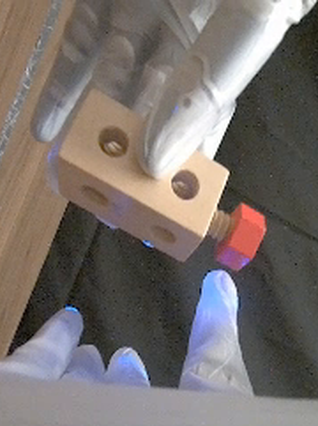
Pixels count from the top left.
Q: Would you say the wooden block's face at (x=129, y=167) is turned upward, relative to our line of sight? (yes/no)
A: yes
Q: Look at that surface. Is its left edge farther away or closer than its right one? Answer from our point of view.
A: closer
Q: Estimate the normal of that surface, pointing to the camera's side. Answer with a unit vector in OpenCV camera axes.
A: (0.21, -0.40, -0.89)
